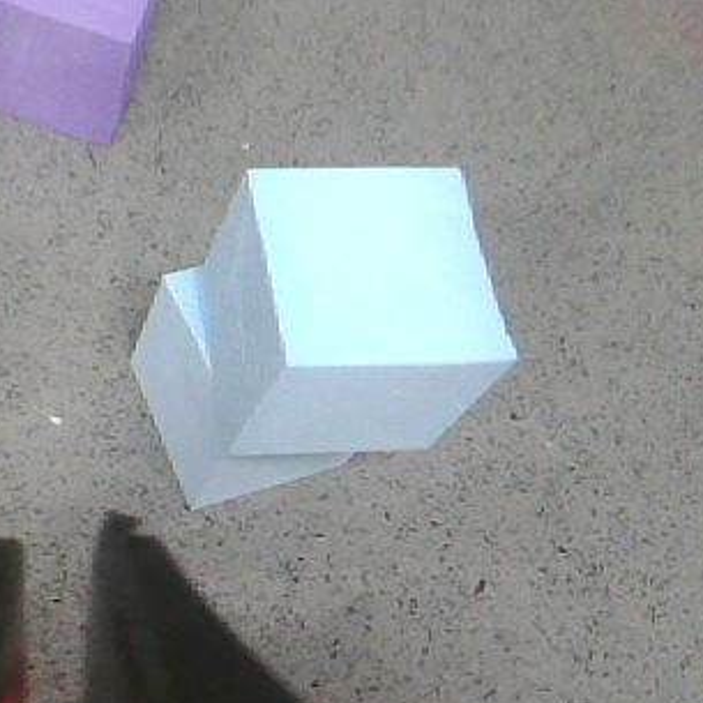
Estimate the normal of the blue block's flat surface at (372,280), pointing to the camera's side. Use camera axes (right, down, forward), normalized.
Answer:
[0.35, -0.45, -0.82]
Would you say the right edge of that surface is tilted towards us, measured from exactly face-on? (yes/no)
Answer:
no
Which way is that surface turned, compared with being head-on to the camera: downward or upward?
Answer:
up
